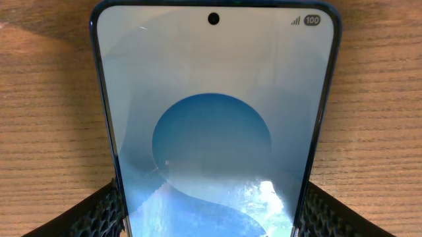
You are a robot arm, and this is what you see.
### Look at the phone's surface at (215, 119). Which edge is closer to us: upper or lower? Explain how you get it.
Normal (right, down, forward): x=-0.03, y=0.37, z=-0.93
Result: Upper.

